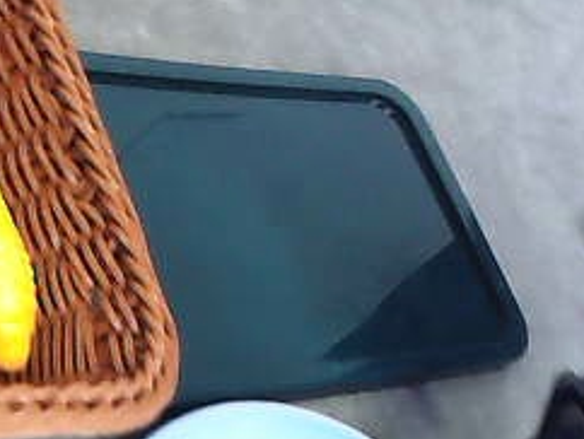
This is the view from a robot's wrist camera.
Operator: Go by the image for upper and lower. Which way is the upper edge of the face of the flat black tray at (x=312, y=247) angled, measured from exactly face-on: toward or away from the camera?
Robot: away
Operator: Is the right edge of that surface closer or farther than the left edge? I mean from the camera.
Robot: farther
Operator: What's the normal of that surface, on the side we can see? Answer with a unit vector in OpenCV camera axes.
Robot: x=0.59, y=-0.58, z=-0.56
